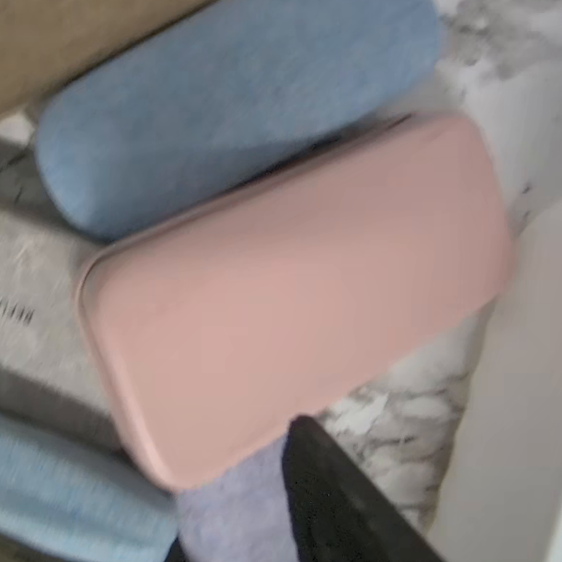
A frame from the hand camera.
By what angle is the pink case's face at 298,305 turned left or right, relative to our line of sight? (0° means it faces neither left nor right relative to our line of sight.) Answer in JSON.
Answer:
{"direction": "right", "degrees": 34}
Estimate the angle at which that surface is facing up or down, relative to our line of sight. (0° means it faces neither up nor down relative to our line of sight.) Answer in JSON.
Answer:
{"direction": "down", "degrees": 5}
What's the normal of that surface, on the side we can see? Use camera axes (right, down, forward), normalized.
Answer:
x=0.54, y=0.04, z=-0.84
